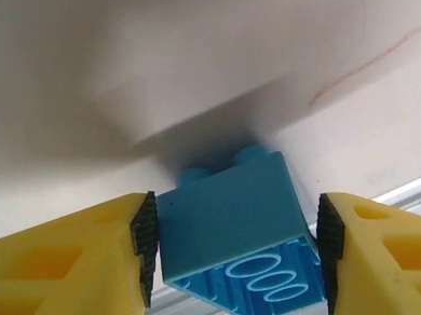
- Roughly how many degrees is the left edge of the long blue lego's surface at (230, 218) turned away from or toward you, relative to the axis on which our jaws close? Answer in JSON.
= {"direction": "away", "degrees": 16}
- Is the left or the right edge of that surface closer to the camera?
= Right
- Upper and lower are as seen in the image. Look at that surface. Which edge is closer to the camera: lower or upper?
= Lower
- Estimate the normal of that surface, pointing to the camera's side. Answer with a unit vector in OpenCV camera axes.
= [-0.33, -0.43, -0.84]
